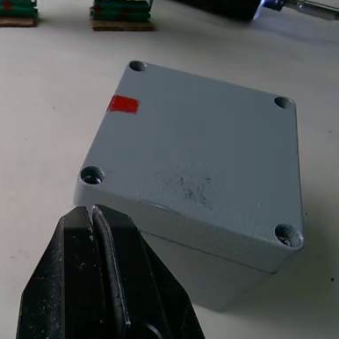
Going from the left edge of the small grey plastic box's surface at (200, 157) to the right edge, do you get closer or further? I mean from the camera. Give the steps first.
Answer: Normal (right, down, forward): [0.26, -0.66, -0.71]
Result: Further.
